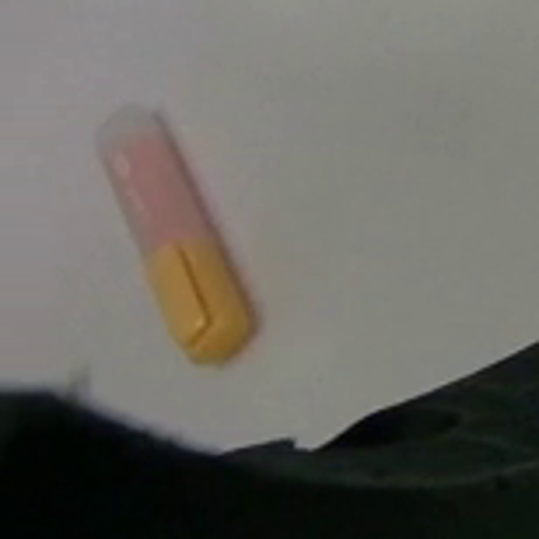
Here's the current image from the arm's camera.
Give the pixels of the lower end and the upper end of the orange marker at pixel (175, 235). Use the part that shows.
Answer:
(226, 360) and (122, 109)
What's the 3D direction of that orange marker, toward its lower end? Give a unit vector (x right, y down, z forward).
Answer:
[0.31, 0.70, -0.65]
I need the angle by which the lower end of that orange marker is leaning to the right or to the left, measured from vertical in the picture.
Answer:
to the right by 23 deg
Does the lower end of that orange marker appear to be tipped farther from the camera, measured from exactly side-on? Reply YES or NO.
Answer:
NO
